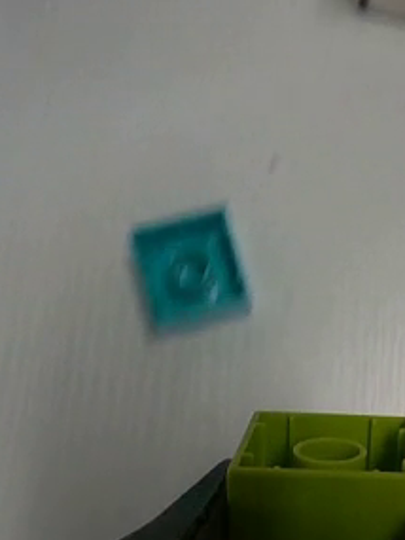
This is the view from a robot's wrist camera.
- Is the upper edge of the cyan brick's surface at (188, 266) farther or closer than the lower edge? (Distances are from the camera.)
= farther
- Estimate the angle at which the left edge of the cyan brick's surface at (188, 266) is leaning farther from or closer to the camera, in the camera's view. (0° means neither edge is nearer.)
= farther from the camera by 6°
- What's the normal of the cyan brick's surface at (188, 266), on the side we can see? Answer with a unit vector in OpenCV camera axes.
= (-0.09, -0.20, -0.98)
